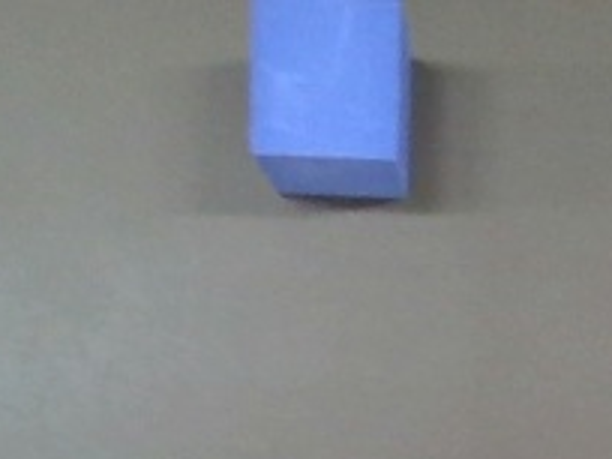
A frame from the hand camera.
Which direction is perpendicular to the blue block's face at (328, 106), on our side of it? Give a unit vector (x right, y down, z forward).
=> [-0.13, -0.15, -0.98]
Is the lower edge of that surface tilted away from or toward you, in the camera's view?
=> toward
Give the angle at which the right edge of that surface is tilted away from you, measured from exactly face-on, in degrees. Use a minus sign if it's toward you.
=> -7
